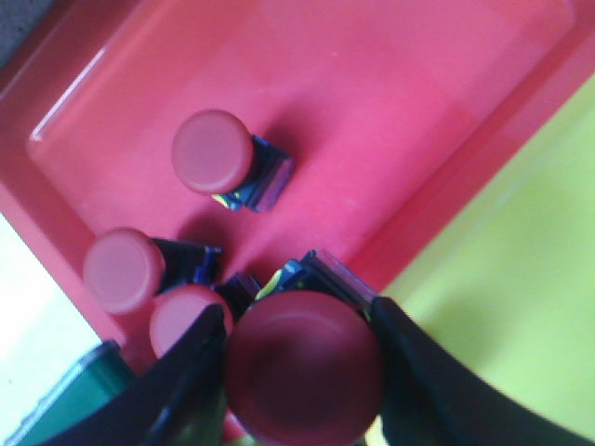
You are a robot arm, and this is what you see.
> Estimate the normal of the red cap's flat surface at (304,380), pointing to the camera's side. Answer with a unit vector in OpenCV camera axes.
[-0.11, -0.05, -0.99]
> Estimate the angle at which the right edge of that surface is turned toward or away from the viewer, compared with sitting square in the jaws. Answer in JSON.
{"direction": "toward", "degrees": 5}
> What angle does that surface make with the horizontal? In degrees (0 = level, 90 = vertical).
7°.
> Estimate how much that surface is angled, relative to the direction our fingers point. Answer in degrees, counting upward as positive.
25
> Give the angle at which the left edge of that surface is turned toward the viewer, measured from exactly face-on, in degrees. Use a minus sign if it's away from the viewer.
-6
